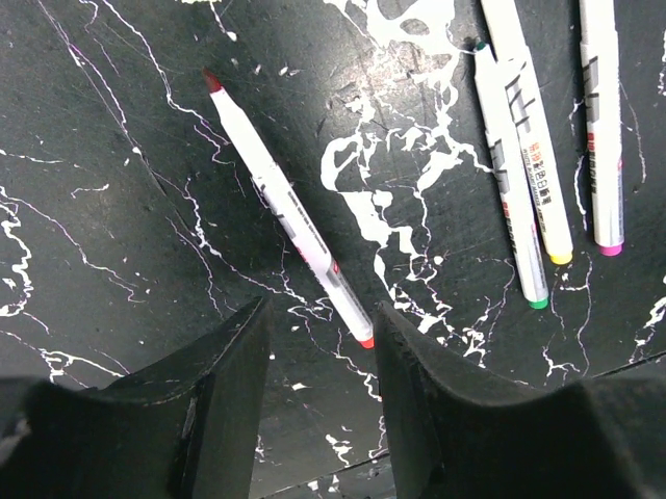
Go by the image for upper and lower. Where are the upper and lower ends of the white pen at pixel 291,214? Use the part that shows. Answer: 202,70 and 373,347
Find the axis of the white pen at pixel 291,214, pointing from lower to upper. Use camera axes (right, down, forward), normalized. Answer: x=-0.41, y=-0.72, z=-0.56
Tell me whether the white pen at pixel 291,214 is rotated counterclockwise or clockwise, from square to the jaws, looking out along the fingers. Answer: CCW
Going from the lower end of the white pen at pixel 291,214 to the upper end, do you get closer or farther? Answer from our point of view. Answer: closer
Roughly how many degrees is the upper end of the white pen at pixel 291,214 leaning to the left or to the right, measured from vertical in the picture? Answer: 32° left
